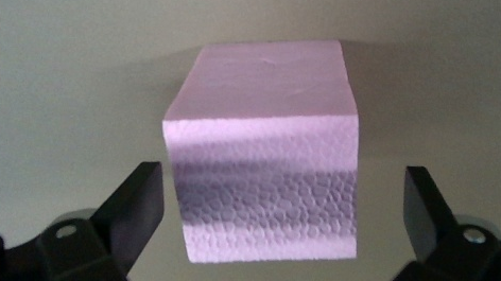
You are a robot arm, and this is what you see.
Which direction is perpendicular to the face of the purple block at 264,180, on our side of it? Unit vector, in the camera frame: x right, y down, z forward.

(-0.10, 0.56, -0.82)

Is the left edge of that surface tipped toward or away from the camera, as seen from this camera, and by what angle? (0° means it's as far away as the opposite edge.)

away by 5°

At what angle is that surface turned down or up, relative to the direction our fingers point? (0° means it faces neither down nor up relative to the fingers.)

down by 15°

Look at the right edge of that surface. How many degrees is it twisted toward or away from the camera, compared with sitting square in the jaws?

away by 1°

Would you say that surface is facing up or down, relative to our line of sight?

down

